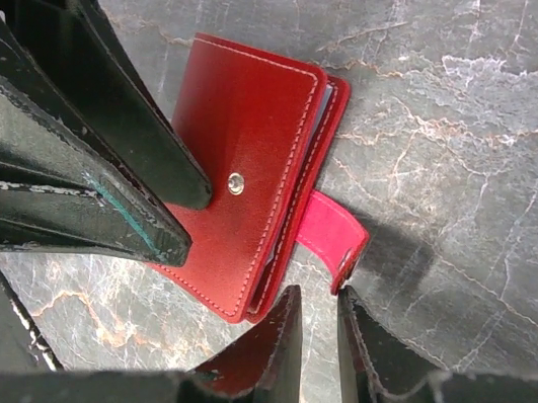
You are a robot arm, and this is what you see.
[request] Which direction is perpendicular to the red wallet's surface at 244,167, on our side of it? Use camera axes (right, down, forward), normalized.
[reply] x=-0.62, y=-0.04, z=-0.79
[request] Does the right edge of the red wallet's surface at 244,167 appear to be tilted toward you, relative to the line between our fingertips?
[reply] Yes
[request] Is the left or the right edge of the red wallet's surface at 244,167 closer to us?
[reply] Right
